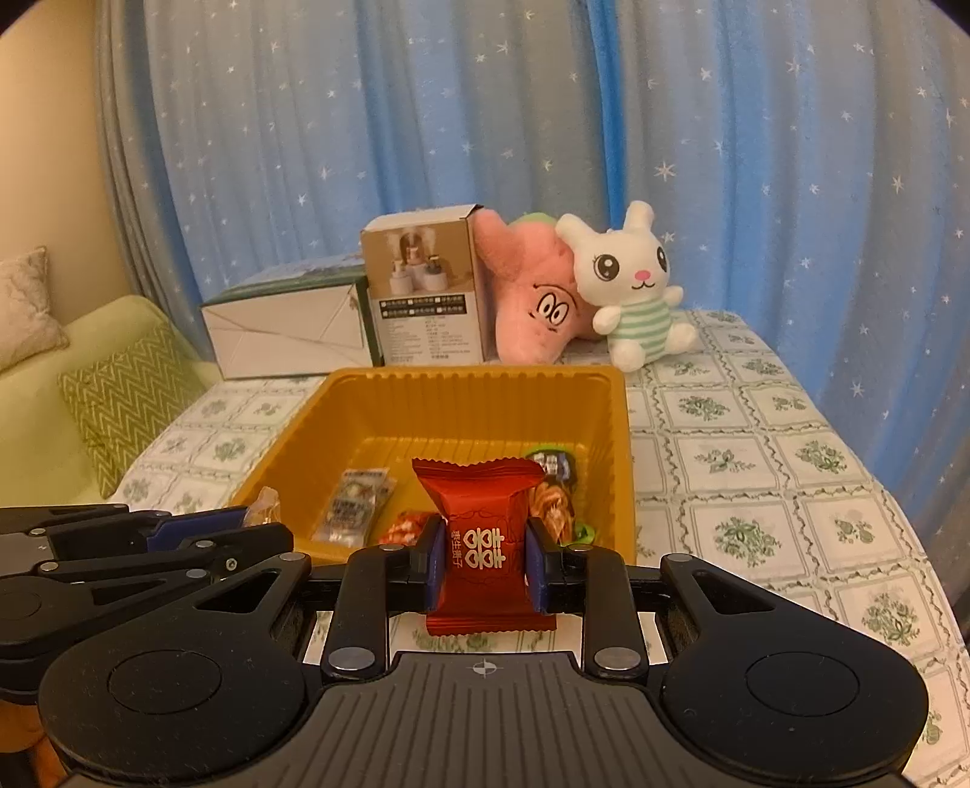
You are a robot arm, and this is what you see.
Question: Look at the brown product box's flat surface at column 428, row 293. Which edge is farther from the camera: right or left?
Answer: Left

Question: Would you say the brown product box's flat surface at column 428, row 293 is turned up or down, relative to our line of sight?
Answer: Down

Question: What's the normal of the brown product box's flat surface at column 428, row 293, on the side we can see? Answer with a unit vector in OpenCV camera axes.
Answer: [-0.16, 0.49, -0.86]

